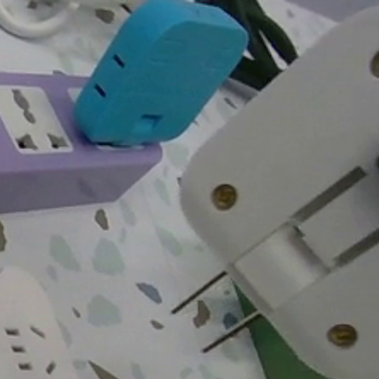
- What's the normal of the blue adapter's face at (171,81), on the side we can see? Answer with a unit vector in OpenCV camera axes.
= [0.59, 0.70, -0.40]
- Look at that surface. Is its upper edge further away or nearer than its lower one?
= Nearer
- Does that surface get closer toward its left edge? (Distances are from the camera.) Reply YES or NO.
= YES
